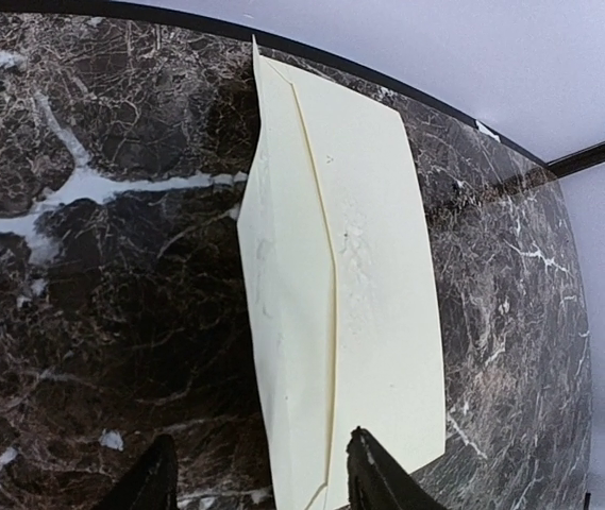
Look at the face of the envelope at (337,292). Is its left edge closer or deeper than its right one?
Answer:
closer
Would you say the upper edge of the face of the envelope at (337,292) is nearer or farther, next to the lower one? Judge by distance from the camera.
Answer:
farther
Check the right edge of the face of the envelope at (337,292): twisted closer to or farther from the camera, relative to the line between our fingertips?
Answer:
farther from the camera
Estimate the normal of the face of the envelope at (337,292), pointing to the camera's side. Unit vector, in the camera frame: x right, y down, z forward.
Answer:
(0.60, -0.21, -0.77)
